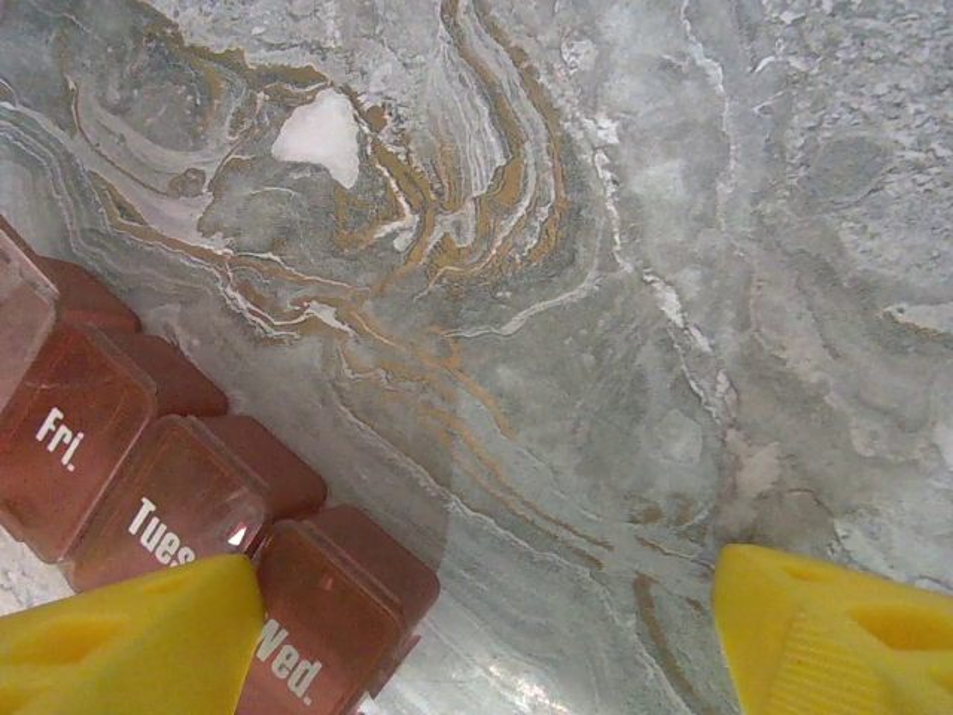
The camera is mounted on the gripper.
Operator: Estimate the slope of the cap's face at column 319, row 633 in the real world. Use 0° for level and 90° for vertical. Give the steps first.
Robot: Normal (right, down, forward): x=-0.23, y=-0.01, z=-0.97
Up: x=-0.26, y=-0.04, z=-0.97
Result: 3 deg
